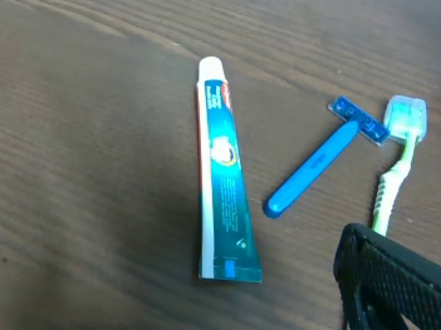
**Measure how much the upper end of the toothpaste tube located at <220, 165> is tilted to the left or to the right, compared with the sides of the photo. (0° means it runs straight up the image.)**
left by 6 deg

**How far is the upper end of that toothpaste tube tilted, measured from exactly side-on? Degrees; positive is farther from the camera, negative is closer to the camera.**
26

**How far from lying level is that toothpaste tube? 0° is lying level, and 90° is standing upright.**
6 deg

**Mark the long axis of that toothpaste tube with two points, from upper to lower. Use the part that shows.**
<209, 57> and <233, 282>

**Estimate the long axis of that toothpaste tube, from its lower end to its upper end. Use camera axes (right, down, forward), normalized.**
x=-0.08, y=-0.91, z=0.42

